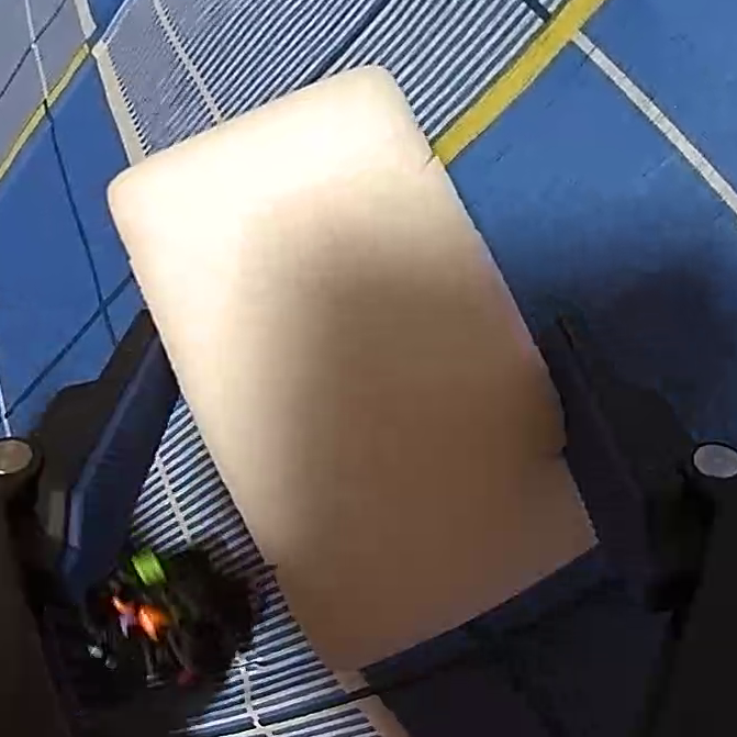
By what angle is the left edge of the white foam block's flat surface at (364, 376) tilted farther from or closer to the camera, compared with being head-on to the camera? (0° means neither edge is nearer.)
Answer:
Closer by 2°
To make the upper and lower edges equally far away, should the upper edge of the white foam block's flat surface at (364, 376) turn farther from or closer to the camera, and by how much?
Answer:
Turn it farther from the camera by 2°
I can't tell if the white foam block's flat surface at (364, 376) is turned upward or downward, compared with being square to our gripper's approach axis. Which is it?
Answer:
Up
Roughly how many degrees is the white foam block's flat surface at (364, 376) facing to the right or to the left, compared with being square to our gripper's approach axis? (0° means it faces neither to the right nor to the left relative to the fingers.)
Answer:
Right by 1°
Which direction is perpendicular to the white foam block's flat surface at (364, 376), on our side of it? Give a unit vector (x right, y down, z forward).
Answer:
x=0.04, y=0.03, z=-1.00
